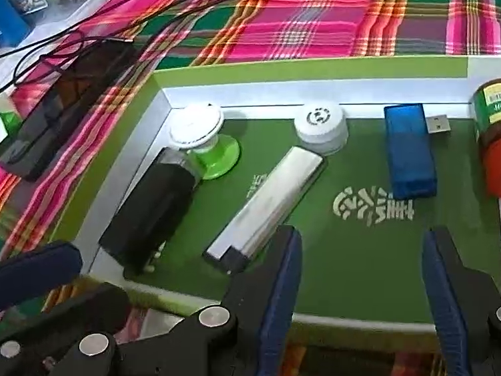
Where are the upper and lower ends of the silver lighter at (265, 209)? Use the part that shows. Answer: (313, 150) and (218, 269)
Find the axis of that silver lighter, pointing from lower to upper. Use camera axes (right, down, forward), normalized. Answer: [0.62, -0.71, 0.34]
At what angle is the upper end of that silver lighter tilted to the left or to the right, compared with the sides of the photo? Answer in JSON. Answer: {"direction": "right", "degrees": 39}
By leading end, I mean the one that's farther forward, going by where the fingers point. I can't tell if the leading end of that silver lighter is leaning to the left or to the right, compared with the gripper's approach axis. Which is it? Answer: Right.
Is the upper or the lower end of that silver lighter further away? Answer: Upper.
